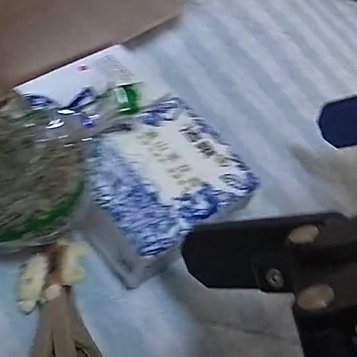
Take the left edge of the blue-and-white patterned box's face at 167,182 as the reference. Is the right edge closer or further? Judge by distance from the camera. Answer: Further.
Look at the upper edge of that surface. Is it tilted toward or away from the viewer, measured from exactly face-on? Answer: Away.
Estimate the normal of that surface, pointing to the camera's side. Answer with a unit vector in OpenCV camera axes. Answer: x=0.39, y=-0.59, z=-0.71
